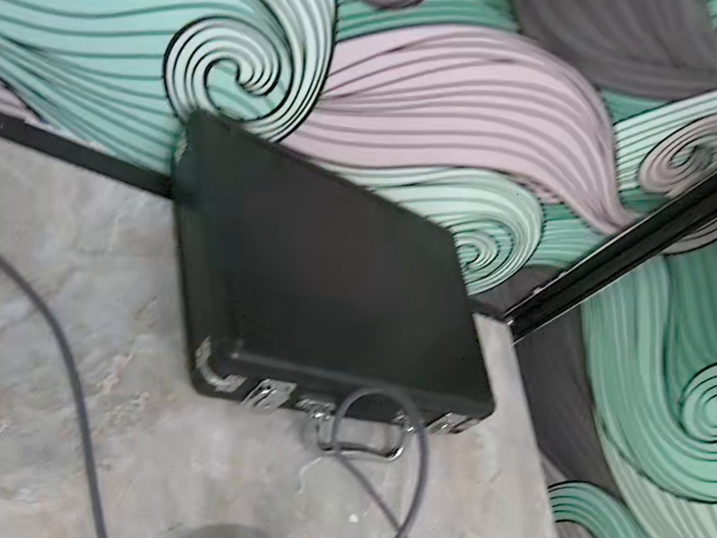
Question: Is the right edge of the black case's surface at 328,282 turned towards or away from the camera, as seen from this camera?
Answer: away from the camera

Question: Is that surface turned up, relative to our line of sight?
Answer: yes

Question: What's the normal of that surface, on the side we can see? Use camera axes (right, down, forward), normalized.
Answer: (0.60, -0.54, -0.59)

